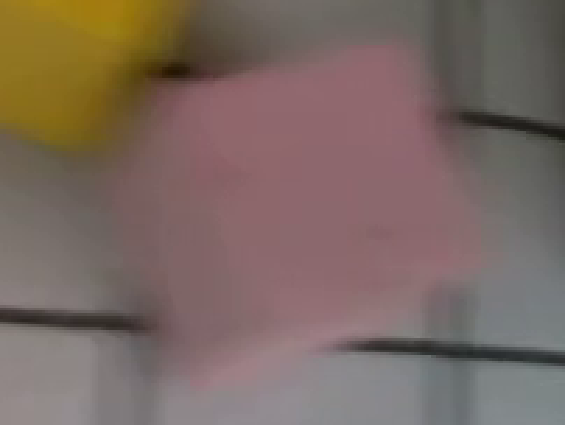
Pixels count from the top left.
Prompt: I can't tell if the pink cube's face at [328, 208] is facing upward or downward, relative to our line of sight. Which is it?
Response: up

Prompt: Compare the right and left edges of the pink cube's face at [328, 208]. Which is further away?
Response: right

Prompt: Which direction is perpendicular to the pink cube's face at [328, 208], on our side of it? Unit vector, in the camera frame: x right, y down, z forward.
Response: [0.25, -0.38, -0.89]

